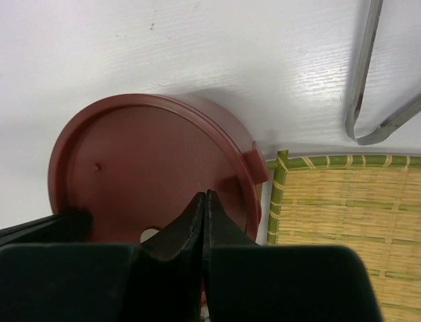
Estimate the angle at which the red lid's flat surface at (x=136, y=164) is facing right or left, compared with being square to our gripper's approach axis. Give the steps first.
Normal (right, down, forward): (-0.23, 0.29, -0.93)
Fingers: (0.01, -0.76, 0.65)
Result: left by 14 degrees
